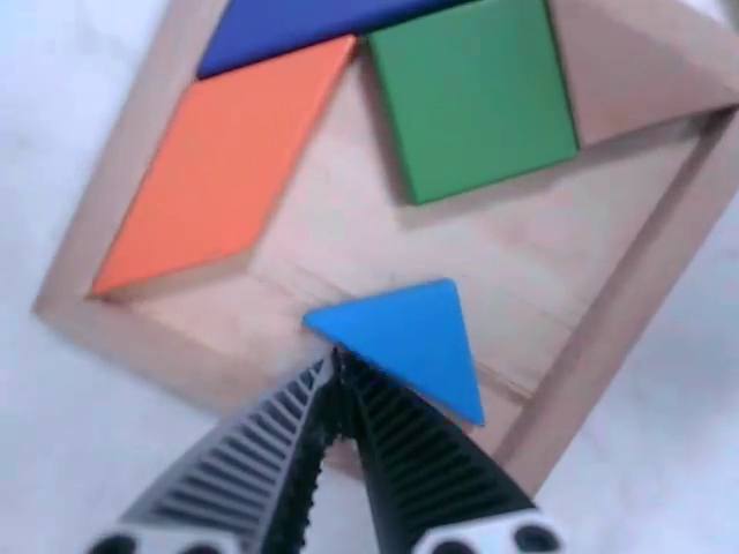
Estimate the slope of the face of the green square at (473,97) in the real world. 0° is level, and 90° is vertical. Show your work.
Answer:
Normal (right, down, forward): (0.01, 0.13, -0.99)
Up: (-0.01, 0.14, -0.99)
Result: 1°.
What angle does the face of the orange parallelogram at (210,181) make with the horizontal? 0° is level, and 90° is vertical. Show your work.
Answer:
Normal (right, down, forward): (-0.03, 0.11, -0.99)
Up: (-0.01, 0.14, -0.99)
Result: 2°.
